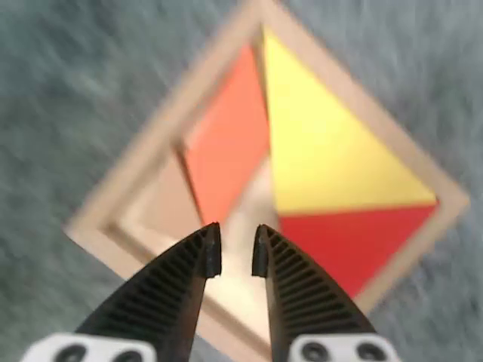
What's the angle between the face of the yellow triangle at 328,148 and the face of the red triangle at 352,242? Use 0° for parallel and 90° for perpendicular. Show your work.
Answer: Normal (right, down, forward): x=0.06, y=0.15, z=-0.99
Other normal: x=0.05, y=0.16, z=-0.99
Result: 1 deg
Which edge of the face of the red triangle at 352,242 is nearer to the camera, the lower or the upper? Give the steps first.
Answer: Normal (right, down, forward): x=0.05, y=0.16, z=-0.99
Result: the upper edge
